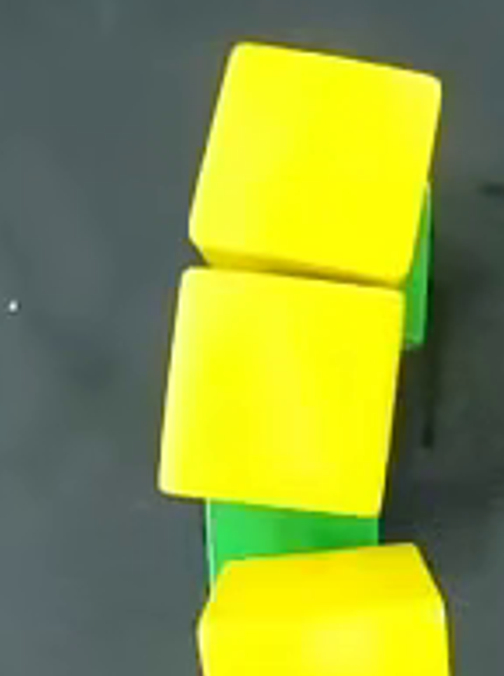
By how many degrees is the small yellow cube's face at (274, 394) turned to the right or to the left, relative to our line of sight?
2 degrees left.

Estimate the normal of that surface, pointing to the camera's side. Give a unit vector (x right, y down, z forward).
(-0.07, -0.07, -0.99)

